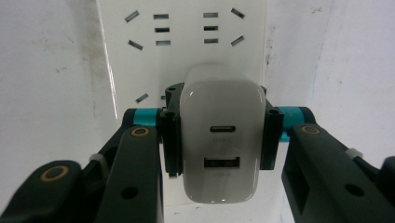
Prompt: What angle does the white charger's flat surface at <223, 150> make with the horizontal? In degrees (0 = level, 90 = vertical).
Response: 5 degrees

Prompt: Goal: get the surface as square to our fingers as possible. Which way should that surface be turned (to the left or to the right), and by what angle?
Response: Turn it 3 degrees to the left

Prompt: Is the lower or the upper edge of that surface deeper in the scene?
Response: The lower edge

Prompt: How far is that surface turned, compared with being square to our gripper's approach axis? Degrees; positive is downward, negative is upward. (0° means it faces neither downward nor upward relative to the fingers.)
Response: 3

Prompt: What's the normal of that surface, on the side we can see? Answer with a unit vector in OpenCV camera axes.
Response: x=0.05, y=0.36, z=-0.93

